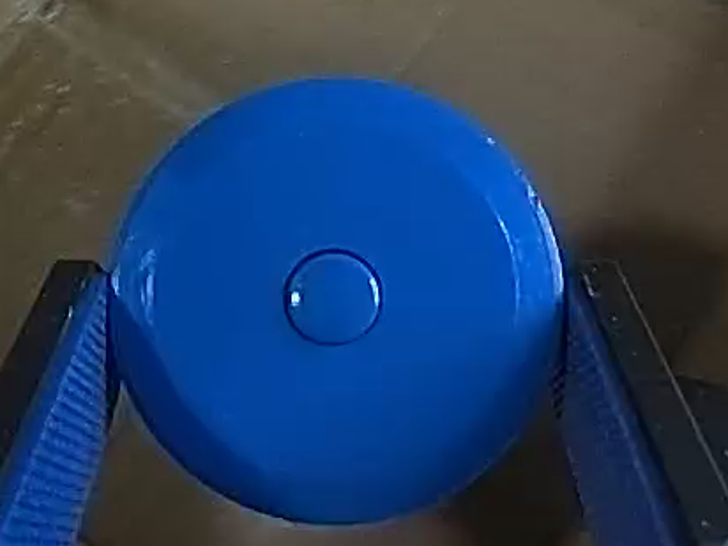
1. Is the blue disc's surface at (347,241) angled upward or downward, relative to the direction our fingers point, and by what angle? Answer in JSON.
{"direction": "up", "degrees": 27}
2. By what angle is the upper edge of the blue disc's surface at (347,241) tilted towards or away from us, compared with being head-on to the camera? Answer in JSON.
{"direction": "none", "degrees": 0}
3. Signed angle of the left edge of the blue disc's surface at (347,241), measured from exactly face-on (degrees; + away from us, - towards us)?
3
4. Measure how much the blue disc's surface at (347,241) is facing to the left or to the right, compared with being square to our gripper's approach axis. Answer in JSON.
{"direction": "left", "degrees": 4}
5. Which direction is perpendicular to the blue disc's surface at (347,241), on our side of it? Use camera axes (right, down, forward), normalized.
x=-0.03, y=0.03, z=-1.00
